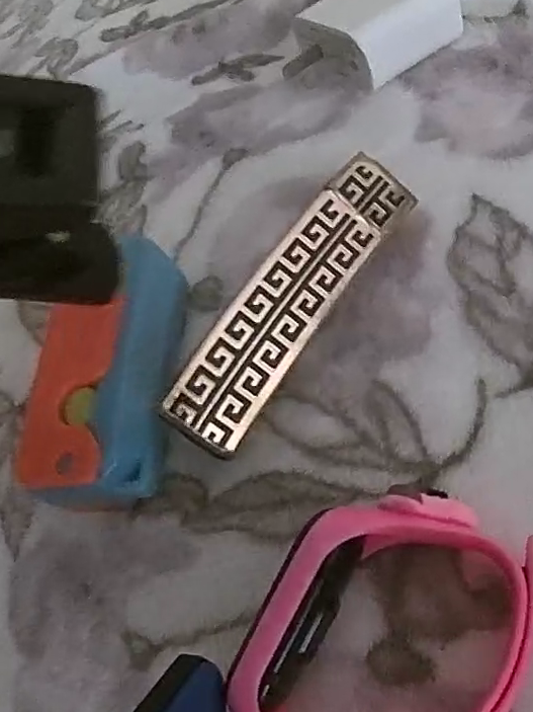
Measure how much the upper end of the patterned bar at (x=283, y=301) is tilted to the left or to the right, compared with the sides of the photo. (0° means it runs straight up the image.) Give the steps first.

Ends: upper (x=388, y=171); lower (x=189, y=438)
Result: 37 degrees right

